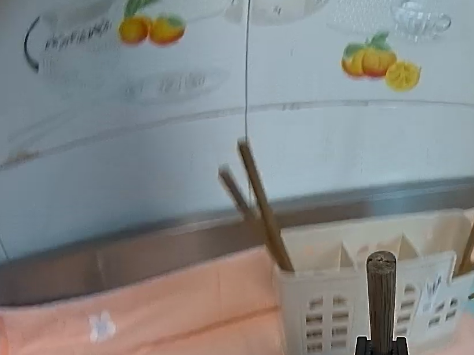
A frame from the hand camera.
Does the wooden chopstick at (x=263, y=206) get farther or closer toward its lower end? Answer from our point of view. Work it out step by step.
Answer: Ends: lower (x=287, y=273); upper (x=242, y=139)
Axis, upper to lower (right, down, forward): [0.32, 0.85, 0.43]
Result: Farther.
